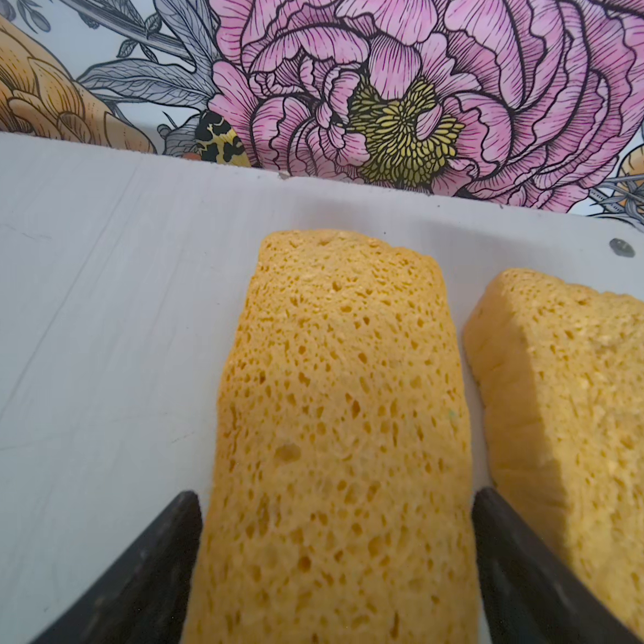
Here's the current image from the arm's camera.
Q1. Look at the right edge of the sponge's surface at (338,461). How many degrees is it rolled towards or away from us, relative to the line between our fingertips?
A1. Away by 7°.

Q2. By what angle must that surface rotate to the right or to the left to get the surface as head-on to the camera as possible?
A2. Turn it left by 7°.

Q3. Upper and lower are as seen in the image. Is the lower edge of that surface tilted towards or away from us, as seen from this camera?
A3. Towards.

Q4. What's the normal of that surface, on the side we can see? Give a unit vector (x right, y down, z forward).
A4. [0.09, -0.52, -0.85]

